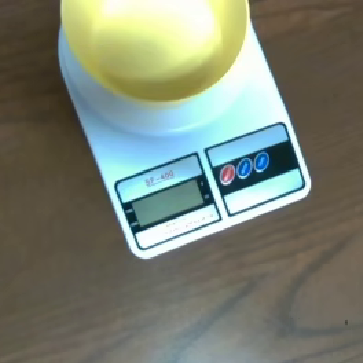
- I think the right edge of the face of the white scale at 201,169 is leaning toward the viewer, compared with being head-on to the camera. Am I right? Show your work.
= Normal (right, down, forward): [0.09, -0.11, -0.99]
Result: no
